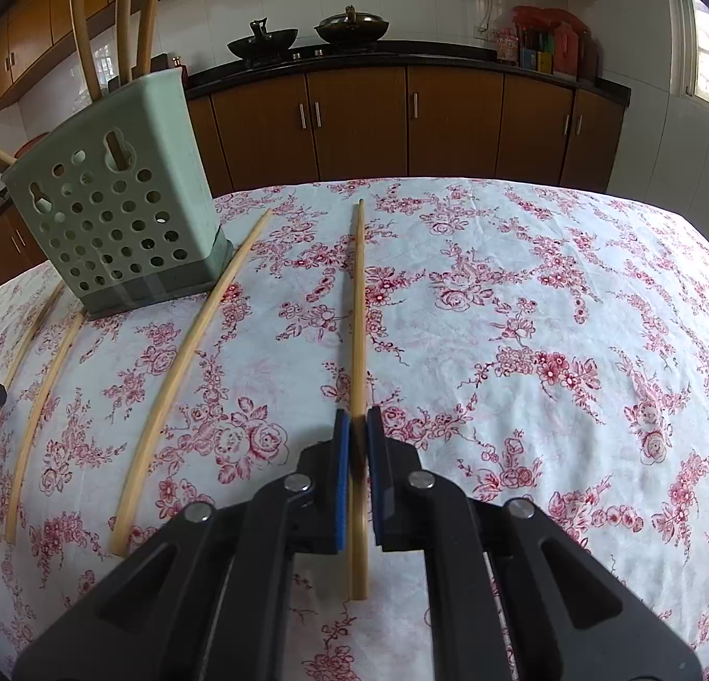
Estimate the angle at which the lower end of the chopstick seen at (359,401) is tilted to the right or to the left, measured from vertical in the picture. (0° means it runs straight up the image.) 0 degrees
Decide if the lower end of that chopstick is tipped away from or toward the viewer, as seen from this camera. toward the viewer
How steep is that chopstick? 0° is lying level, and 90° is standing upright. 0 degrees
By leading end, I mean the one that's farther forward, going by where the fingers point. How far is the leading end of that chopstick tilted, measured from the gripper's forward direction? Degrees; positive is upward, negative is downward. 36
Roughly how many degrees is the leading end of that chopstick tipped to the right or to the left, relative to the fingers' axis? 0 degrees
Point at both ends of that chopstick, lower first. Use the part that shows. (357,600) and (360,199)
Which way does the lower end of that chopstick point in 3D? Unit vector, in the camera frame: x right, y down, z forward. [-0.01, 0.77, -0.64]
